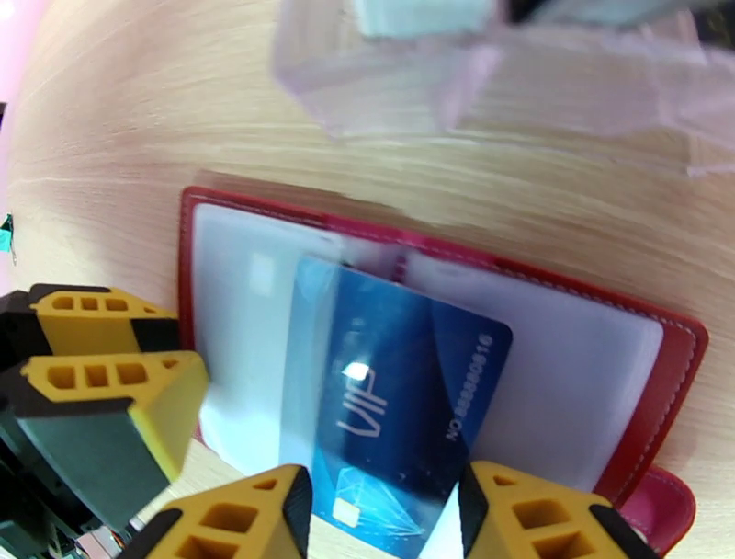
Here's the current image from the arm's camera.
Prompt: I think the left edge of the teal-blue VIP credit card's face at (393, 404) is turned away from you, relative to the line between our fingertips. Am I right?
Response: Yes.

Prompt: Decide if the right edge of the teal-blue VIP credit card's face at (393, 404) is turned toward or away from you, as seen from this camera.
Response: Toward me.

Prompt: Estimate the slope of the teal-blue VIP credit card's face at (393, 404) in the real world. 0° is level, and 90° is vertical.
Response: 1°.

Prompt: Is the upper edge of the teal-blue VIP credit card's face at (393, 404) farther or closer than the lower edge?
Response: Closer.

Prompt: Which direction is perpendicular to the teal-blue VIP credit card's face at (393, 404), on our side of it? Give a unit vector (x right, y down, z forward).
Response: [-0.44, 0.16, -0.88]

